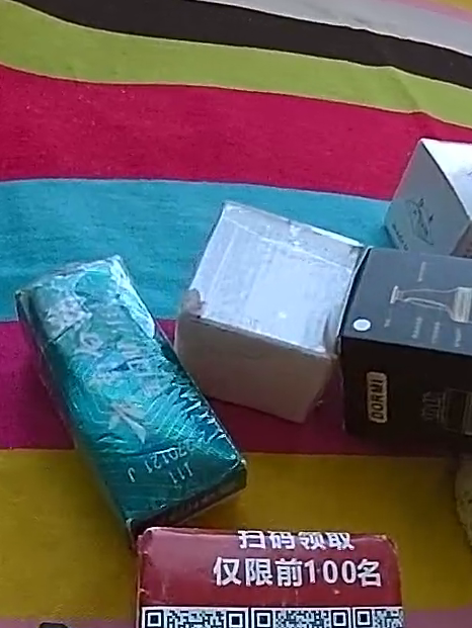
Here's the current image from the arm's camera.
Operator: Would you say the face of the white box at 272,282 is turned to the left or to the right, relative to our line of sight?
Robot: Right.
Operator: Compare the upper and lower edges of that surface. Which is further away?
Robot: Upper.
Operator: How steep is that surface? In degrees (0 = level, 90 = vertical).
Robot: 2 degrees.
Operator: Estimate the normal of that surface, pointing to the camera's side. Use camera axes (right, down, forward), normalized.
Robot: (0.12, -0.60, -0.79)
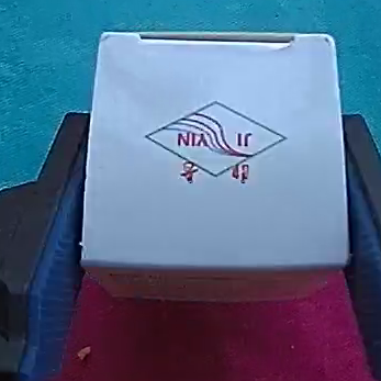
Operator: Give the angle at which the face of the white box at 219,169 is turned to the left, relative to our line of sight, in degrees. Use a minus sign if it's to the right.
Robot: -3
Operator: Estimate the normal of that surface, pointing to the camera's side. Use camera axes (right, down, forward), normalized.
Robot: (0.01, -0.21, -0.98)
